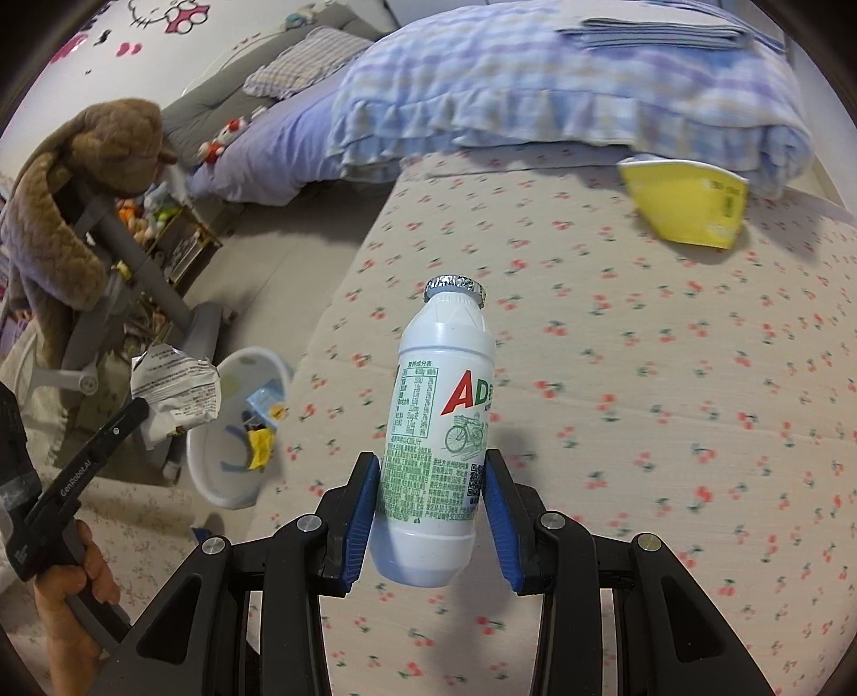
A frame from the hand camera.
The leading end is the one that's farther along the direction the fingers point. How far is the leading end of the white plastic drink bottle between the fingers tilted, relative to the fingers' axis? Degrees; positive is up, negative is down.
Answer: 62
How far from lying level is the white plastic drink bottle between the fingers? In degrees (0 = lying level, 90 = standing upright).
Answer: 9°
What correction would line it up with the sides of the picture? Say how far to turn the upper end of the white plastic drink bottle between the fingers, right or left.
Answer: turn it left by 7°
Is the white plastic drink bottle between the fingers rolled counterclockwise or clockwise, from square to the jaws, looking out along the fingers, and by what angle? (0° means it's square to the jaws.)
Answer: clockwise by 8°
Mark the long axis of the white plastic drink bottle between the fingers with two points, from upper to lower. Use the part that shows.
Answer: (455, 274) and (415, 587)
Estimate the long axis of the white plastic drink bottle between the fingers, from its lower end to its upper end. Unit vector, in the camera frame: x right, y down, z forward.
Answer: (0.13, -0.94, 0.30)
